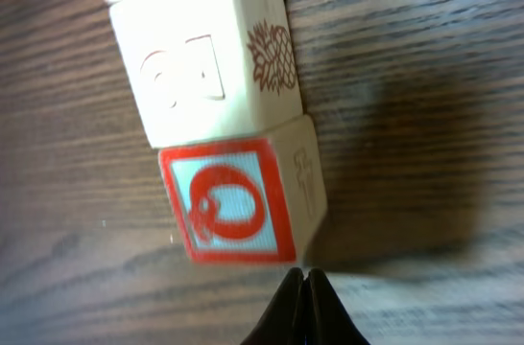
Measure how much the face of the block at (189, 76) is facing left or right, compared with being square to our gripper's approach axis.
Left by 14°
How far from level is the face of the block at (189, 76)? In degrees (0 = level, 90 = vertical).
2°
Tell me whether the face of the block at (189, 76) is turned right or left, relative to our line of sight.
Left
